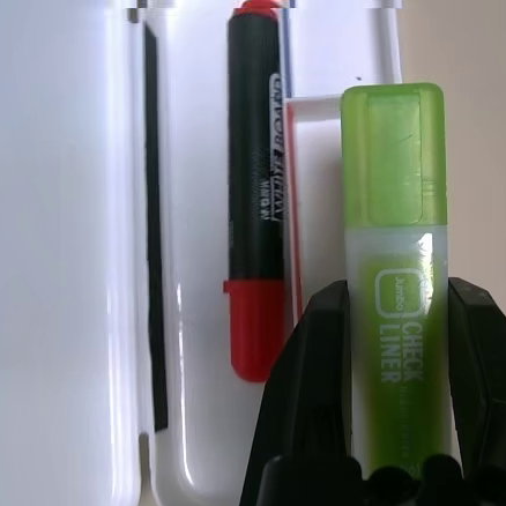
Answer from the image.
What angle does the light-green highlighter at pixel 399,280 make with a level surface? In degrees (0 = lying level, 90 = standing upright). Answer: 10 deg
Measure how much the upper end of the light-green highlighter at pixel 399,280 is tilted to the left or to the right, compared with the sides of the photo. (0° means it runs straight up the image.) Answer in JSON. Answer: {"direction": "left", "degrees": 1}
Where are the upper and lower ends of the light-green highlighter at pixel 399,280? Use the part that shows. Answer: 397,84 and 401,476
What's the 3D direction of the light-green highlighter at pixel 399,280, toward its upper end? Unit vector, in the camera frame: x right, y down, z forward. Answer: x=-0.03, y=-1.00, z=-0.02
